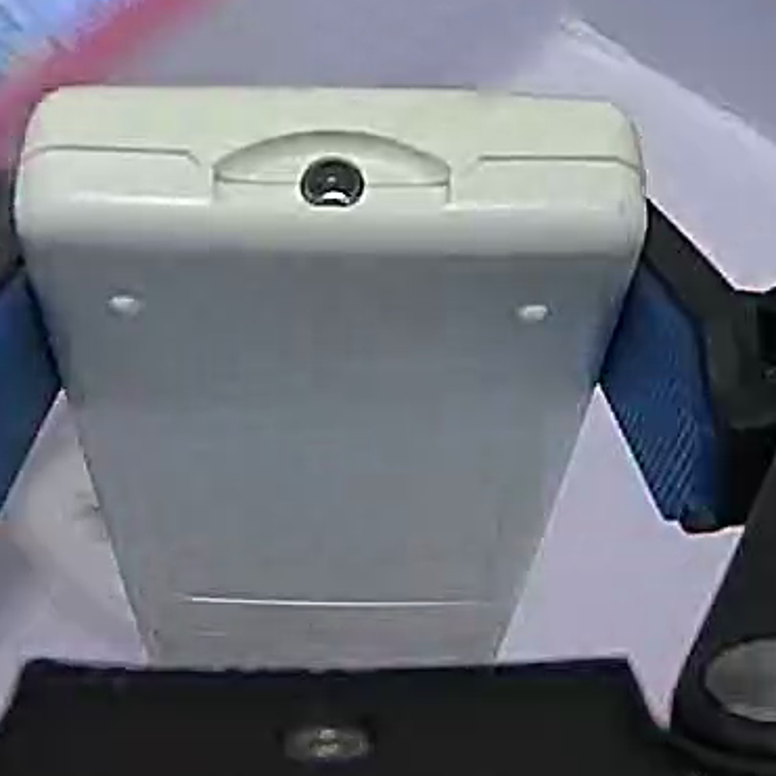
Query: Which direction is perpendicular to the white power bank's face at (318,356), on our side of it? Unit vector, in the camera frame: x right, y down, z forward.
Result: [0.01, 0.83, -0.56]
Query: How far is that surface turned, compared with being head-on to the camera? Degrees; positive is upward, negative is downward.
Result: -55
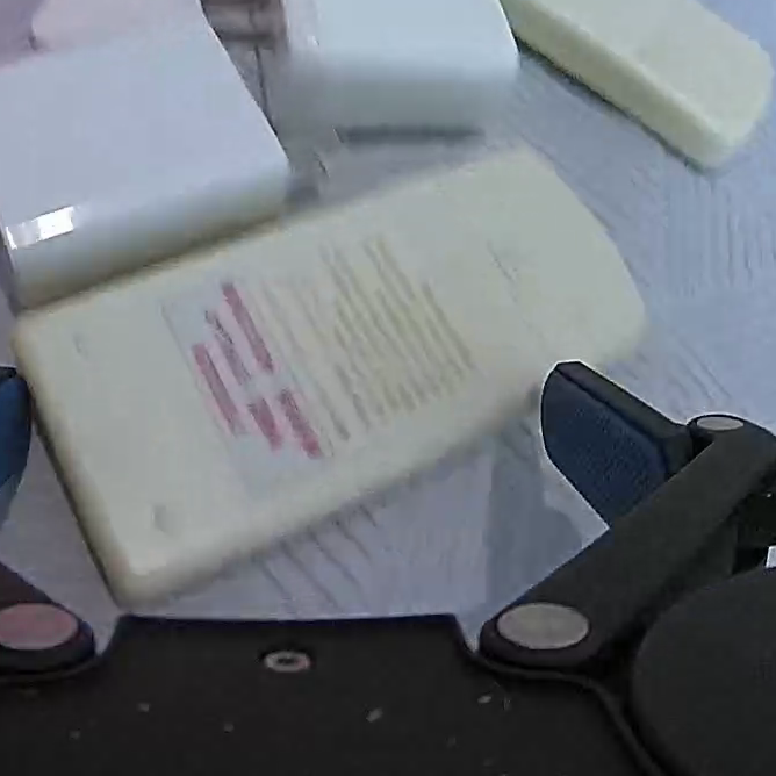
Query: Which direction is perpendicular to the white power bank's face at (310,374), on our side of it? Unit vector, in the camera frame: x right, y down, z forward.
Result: [0.27, -0.34, -0.90]
